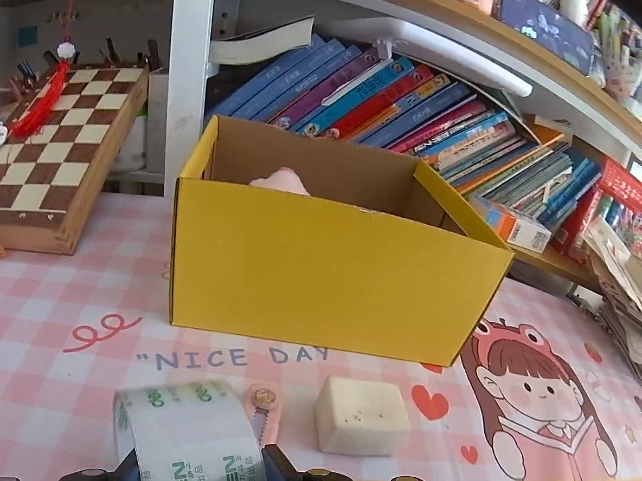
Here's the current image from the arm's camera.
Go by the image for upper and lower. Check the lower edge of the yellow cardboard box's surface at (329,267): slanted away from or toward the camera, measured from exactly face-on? Away
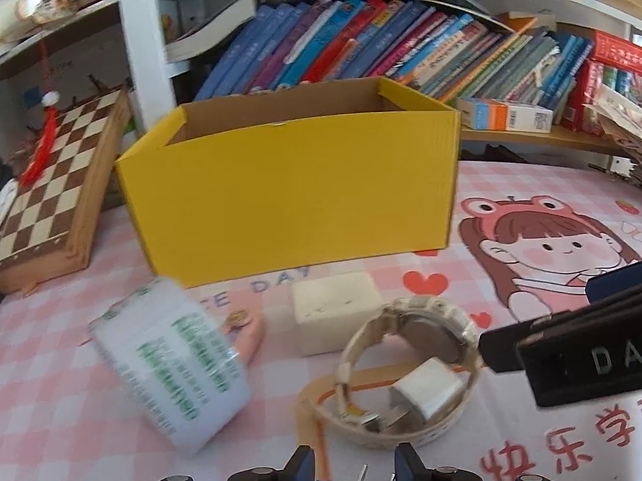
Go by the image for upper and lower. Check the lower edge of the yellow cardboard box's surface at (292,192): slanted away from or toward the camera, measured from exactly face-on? Away
